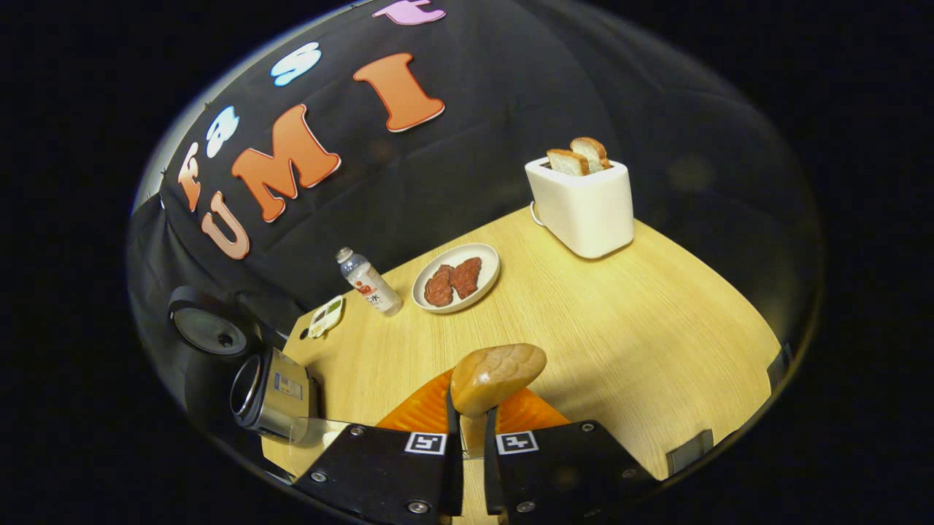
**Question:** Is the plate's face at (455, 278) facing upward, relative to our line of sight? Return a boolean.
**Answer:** true

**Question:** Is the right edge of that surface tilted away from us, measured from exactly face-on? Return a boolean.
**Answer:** false

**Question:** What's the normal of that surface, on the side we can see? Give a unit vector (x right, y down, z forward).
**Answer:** (-0.45, -0.70, -0.55)

